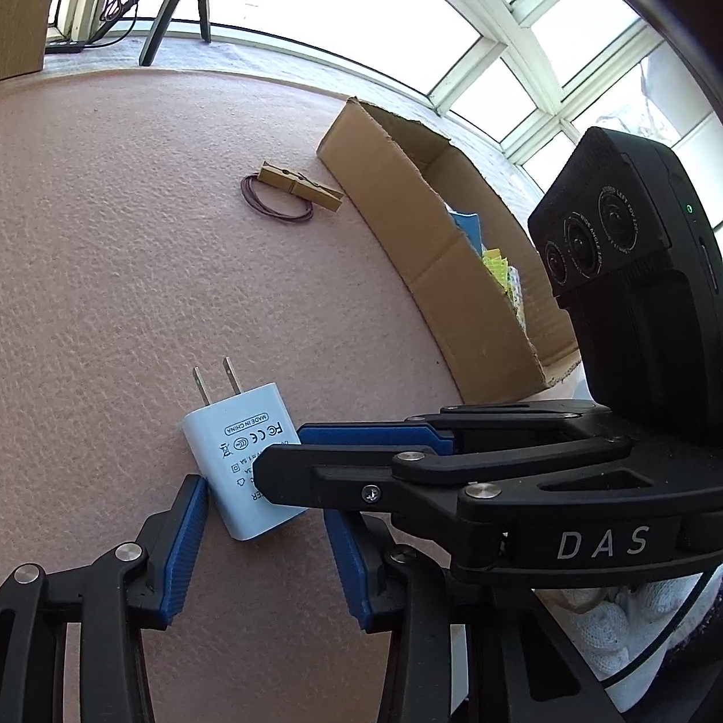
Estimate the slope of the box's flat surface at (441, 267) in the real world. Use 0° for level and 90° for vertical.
86 degrees
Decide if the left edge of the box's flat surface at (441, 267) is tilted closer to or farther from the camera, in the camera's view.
farther
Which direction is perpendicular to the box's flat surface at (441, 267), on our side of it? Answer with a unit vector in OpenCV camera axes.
(-0.72, 0.23, -0.65)
